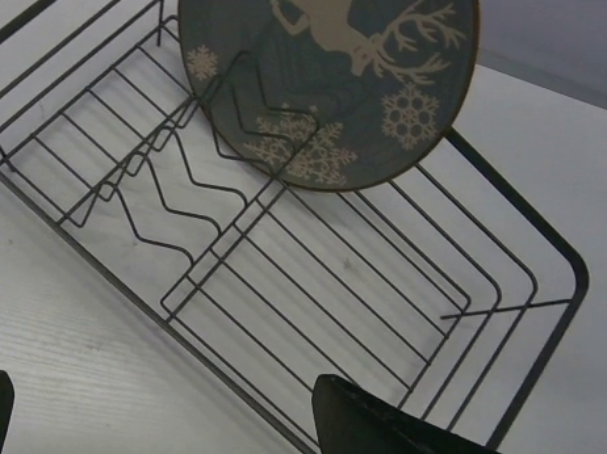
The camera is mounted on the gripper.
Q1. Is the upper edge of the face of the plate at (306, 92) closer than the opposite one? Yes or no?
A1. yes

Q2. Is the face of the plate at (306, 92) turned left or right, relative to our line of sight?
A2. left

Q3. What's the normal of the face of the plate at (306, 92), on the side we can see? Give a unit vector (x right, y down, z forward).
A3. [-0.39, 0.49, -0.78]

